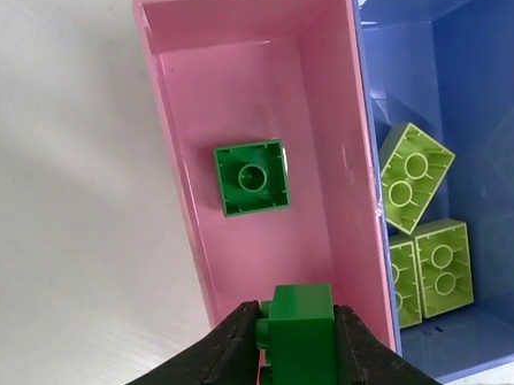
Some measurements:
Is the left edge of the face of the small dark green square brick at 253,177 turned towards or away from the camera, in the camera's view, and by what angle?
Towards by 2 deg
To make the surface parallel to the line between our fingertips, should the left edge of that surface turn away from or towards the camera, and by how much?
Turn it away from the camera by 9 deg
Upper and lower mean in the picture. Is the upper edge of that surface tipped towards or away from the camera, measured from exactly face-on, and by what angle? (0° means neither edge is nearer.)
Towards by 6 deg
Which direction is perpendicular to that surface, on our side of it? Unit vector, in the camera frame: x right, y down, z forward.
x=0.04, y=0.14, z=-0.99
